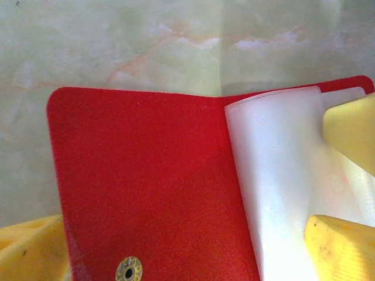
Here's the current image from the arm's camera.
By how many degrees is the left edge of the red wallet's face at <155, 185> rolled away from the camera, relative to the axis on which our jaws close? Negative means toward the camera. -12
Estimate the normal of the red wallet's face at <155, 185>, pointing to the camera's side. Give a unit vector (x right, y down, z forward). [0.19, -0.13, -0.97]
